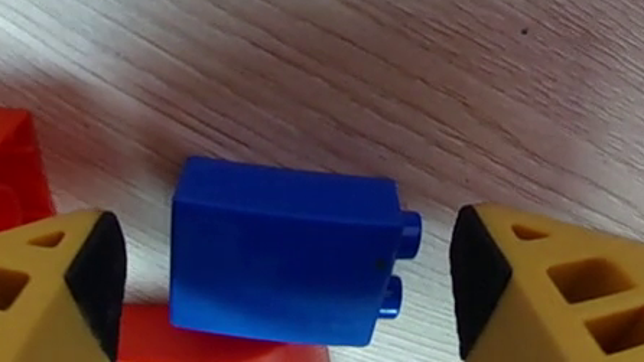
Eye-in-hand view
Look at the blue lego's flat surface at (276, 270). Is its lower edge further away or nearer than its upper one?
further away

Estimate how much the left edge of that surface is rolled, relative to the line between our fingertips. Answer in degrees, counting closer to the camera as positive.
-4

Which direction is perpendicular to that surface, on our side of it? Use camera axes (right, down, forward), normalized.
[0.00, 0.51, -0.86]

